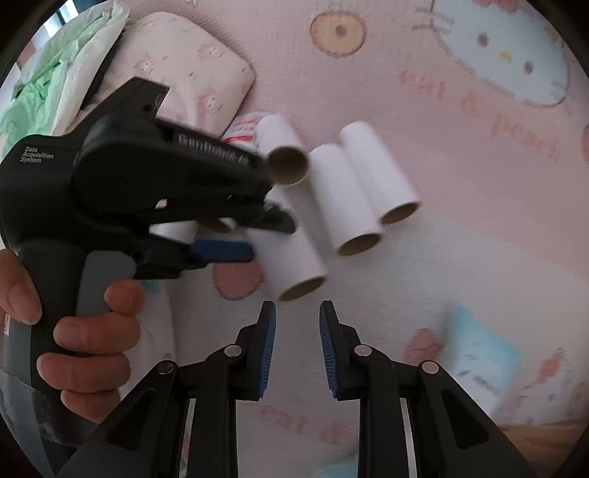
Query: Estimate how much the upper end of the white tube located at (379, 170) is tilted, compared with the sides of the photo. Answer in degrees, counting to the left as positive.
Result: 29
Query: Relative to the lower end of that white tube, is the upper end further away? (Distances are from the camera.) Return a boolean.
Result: True
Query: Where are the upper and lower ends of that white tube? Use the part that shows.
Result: (351, 123) and (403, 219)
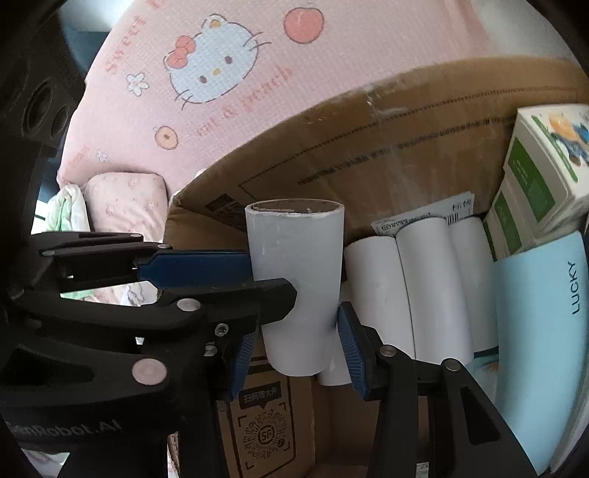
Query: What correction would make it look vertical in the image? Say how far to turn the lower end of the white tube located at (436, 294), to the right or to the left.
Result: Turn it 11 degrees left
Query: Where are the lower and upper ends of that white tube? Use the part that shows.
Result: (446, 369) and (417, 221)
